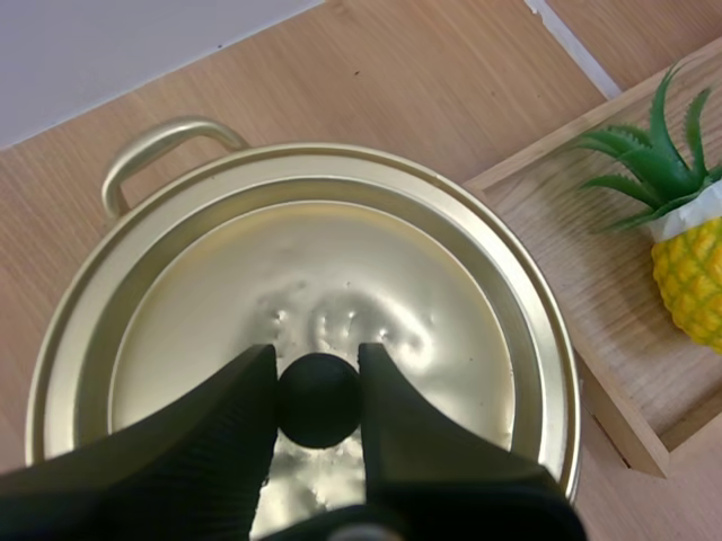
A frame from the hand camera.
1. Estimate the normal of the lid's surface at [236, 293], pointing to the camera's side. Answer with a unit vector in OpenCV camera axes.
[0.02, -0.17, -0.99]
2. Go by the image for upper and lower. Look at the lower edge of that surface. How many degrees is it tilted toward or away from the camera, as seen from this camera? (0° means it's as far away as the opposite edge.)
7° toward the camera
